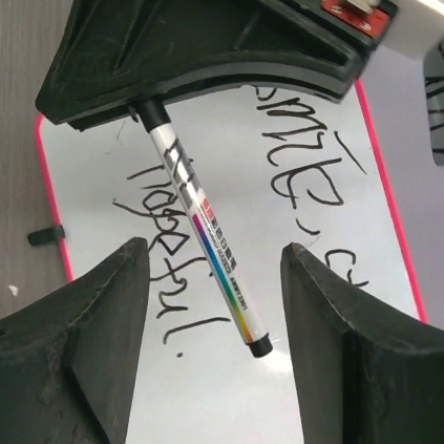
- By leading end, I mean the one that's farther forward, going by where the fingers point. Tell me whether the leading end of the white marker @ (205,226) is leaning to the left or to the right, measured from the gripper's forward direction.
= left
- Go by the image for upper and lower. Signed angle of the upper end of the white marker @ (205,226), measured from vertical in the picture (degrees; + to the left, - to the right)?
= 24
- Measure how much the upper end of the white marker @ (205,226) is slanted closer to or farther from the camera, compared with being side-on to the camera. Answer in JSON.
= {"direction": "closer", "degrees": 1}
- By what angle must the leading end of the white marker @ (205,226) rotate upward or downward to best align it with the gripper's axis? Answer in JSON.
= {"turn": "down", "degrees": 38}
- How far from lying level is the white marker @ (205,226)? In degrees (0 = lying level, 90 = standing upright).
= 5°
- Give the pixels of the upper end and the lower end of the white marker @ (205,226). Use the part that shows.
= (148,99) and (264,355)
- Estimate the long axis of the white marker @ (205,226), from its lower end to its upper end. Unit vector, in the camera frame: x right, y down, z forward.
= (-0.41, -0.91, -0.02)
